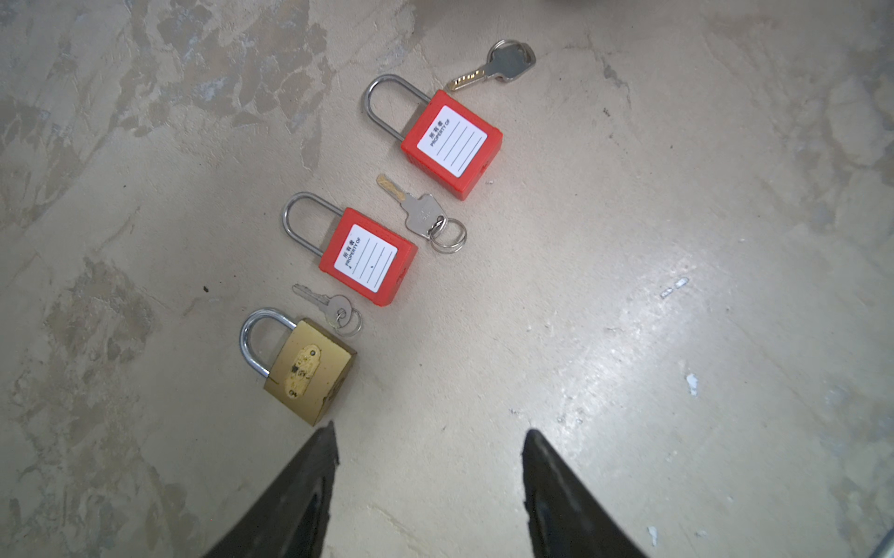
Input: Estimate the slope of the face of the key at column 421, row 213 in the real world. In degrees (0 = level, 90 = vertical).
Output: 3°.
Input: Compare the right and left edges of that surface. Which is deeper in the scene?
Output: The left edge.
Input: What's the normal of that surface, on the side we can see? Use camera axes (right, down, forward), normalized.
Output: x=-0.13, y=0.02, z=-0.99
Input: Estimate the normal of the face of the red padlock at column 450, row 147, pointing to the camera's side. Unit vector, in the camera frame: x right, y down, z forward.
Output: x=-0.09, y=-0.01, z=-1.00
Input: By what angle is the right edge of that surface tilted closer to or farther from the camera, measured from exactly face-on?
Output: 5° closer to the camera.
